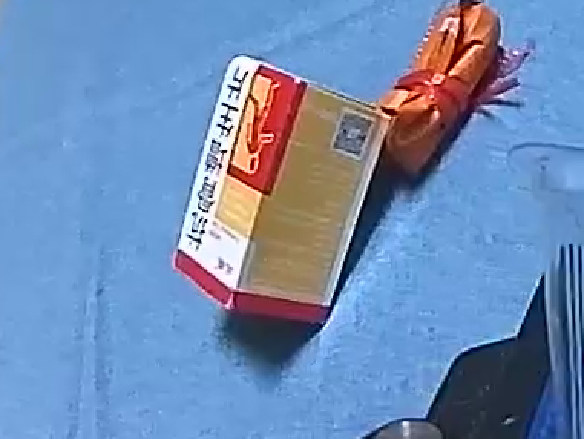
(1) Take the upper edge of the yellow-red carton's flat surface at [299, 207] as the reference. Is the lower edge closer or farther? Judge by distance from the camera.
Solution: Farther
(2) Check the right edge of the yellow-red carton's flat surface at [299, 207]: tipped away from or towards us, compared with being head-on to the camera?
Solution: Away from us
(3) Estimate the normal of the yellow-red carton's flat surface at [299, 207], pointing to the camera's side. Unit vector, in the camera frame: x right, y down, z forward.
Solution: x=0.55, y=0.29, z=-0.79
